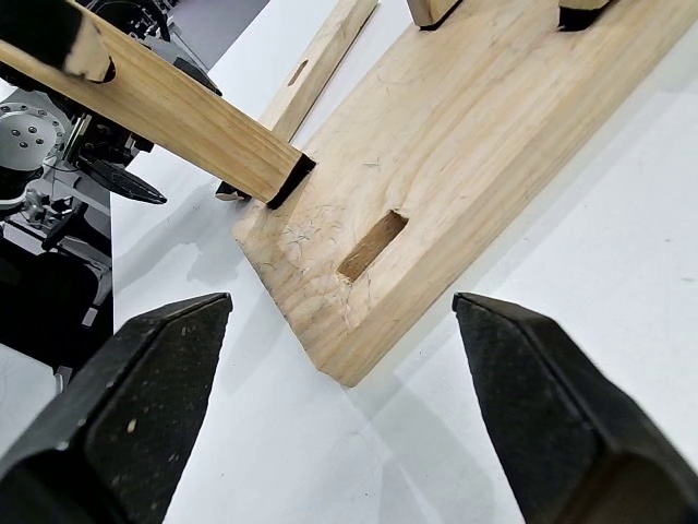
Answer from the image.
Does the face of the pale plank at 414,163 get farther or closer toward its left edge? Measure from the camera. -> farther
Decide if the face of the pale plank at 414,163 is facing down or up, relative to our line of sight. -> up
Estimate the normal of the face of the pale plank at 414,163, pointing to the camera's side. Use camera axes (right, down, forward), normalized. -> [-0.53, -0.48, -0.69]
